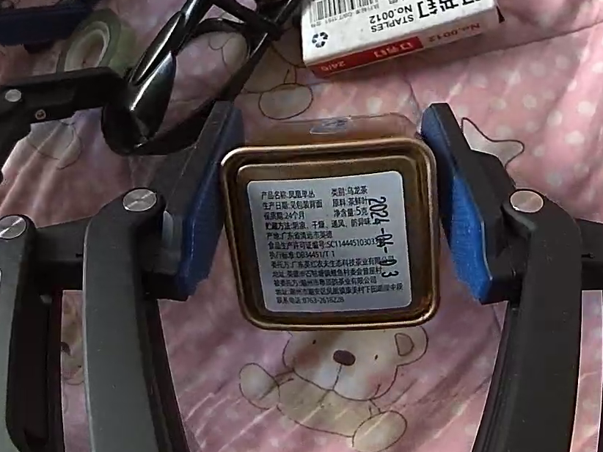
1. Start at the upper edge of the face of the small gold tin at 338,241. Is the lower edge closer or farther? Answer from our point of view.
farther
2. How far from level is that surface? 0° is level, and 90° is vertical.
24 deg
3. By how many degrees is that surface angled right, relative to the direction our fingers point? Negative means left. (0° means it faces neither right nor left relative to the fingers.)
-5
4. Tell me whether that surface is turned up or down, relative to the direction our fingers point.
up
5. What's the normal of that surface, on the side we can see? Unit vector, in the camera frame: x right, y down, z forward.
x=-0.13, y=0.36, z=-0.92
